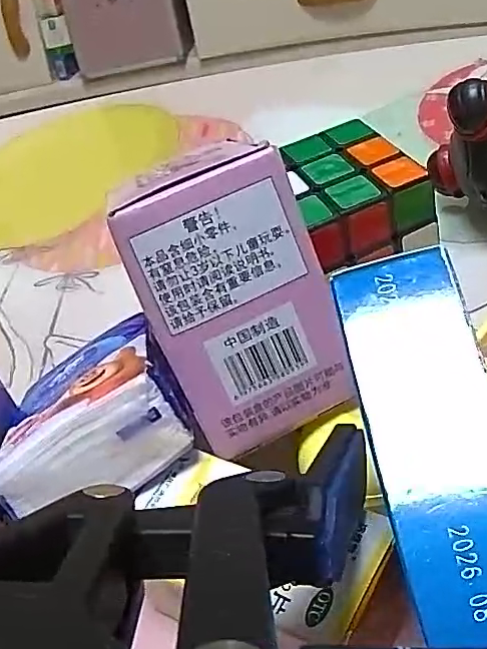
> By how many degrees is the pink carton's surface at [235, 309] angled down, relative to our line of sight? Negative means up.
17
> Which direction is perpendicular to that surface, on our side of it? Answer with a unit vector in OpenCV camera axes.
[0.18, 0.31, -0.93]
